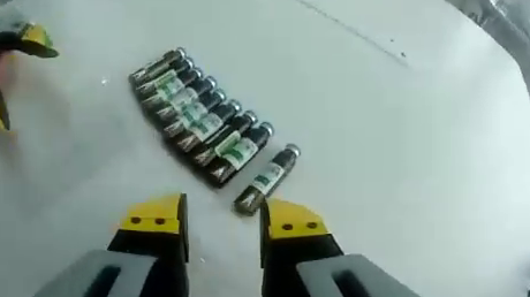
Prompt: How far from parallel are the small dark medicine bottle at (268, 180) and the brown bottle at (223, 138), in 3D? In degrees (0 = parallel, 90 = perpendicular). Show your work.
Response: Ends: upper (297, 147); lower (237, 211)
Axis, lower to upper (right, down, forward): [0.63, -0.65, 0.43]
Other ends: right (253, 113); left (193, 162)
Other axis, left to right: [0.65, -0.62, 0.44]
Result: 2°

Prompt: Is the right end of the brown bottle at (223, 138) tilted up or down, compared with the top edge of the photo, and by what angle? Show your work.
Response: Ends: right (253, 113); left (193, 162)
Result: Up by 38°

